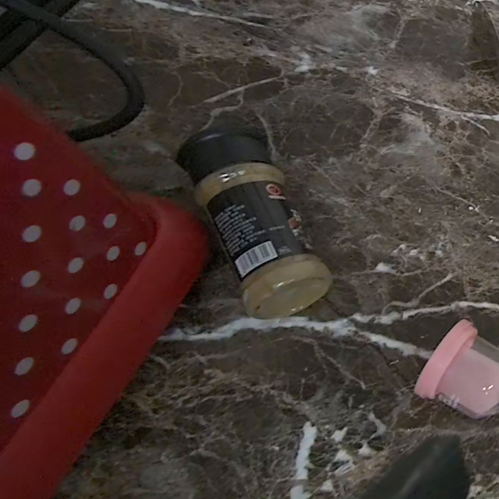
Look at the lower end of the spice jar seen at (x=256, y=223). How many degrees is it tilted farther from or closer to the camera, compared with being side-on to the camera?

closer by 31 degrees

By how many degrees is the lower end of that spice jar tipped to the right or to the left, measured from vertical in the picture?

right by 21 degrees

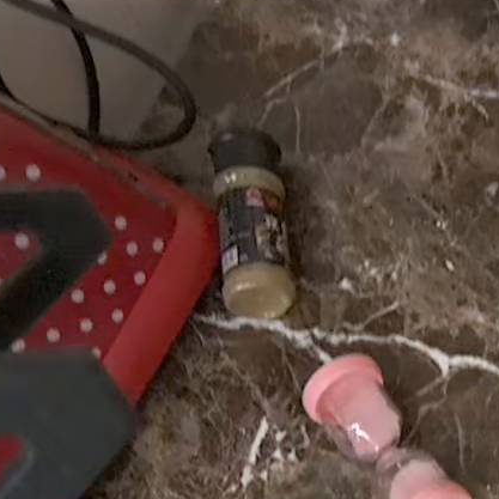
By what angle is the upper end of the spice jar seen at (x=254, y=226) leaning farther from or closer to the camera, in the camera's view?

farther by 32 degrees

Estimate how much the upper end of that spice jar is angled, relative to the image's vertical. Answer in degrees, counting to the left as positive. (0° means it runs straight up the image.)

6

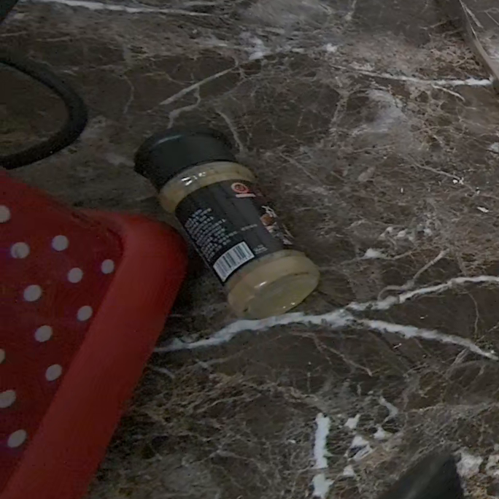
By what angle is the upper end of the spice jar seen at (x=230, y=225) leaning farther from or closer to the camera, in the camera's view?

farther by 31 degrees

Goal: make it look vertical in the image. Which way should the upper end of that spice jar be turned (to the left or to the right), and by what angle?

turn it right by 32 degrees

